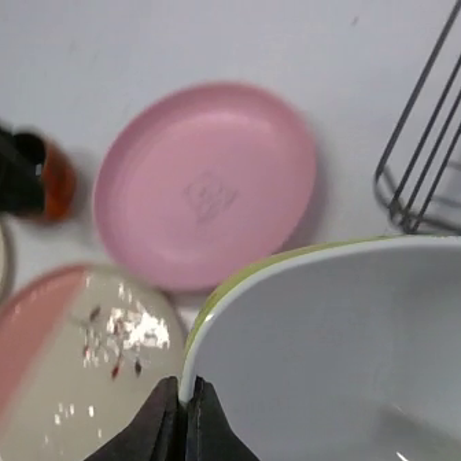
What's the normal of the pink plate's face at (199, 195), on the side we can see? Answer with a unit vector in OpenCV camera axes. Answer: [-0.28, -0.43, -0.86]
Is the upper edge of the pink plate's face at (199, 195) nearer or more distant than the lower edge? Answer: More distant.
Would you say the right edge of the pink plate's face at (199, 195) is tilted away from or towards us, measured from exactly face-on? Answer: Towards us.
